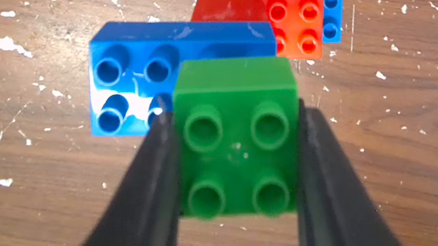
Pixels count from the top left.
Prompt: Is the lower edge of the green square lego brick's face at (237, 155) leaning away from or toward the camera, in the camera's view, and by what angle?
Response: 25° away

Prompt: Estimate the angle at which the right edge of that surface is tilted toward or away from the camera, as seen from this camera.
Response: 3° away

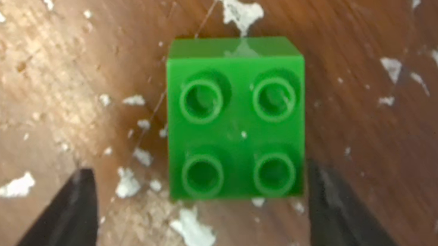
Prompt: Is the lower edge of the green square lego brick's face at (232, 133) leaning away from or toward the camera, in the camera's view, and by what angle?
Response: 22° away

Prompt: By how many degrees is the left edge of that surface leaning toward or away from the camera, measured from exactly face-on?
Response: 4° toward

